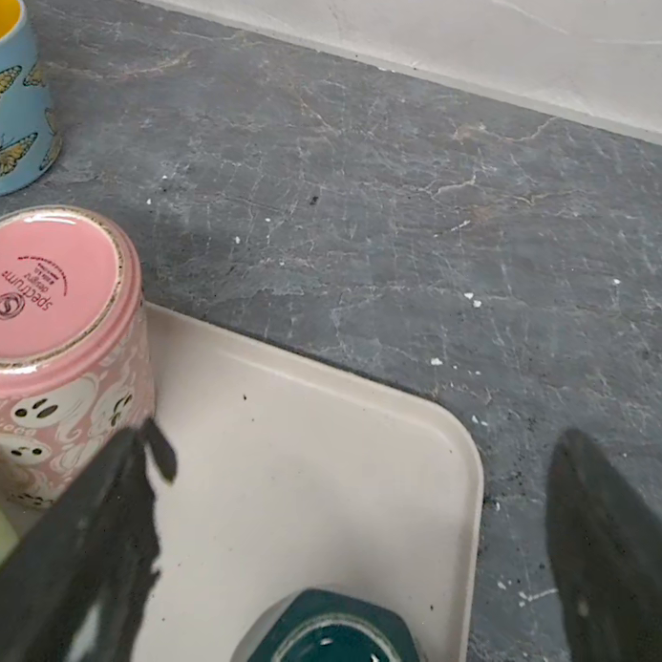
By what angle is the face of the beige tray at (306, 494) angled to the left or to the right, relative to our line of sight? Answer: 2 deg right.
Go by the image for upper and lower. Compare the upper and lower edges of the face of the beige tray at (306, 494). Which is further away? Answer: Upper.
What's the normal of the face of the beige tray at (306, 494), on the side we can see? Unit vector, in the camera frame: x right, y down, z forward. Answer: [0.07, -0.51, -0.86]
